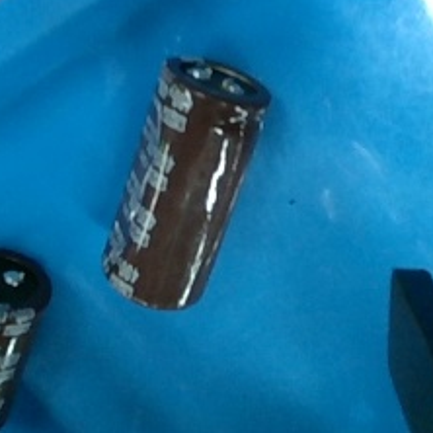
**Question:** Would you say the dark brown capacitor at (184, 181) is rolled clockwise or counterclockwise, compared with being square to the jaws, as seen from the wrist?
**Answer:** Clockwise

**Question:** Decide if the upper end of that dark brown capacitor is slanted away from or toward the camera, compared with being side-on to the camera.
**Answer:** Toward

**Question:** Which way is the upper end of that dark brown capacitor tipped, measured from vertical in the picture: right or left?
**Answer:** Right

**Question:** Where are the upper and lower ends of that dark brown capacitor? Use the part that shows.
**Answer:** (224, 65) and (141, 303)

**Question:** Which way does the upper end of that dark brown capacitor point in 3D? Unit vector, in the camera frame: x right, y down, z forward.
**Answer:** [0.32, -0.84, -0.45]

